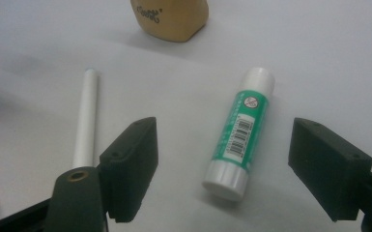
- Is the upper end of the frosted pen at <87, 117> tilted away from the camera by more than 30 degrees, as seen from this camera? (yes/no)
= Yes
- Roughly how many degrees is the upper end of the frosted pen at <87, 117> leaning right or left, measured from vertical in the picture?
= 5 degrees right
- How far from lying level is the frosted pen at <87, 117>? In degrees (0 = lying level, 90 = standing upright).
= 0 degrees
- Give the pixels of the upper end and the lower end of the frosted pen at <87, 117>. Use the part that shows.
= <91, 68> and <82, 167>
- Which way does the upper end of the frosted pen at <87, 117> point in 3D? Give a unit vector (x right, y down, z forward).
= (-0.20, -0.77, 0.61)
